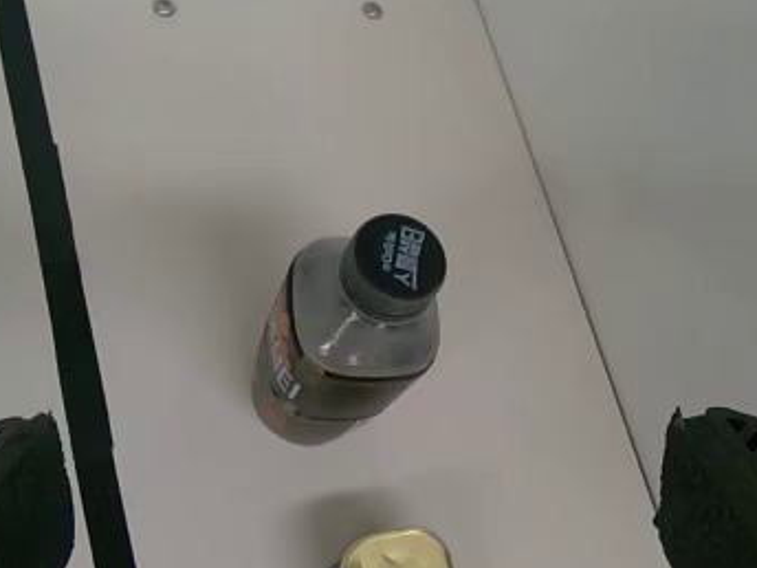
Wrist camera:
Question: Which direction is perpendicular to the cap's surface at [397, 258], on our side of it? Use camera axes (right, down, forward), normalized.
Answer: (0.28, -0.43, -0.86)

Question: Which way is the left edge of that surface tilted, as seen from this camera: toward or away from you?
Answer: toward me

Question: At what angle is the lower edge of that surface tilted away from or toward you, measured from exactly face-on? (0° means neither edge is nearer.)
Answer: 29 degrees toward me

